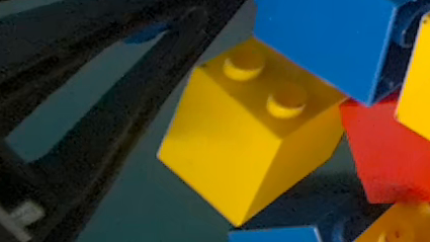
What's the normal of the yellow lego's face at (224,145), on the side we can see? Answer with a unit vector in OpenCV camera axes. (-0.73, 0.43, -0.54)
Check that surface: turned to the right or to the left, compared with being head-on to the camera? left
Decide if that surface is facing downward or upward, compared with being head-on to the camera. down
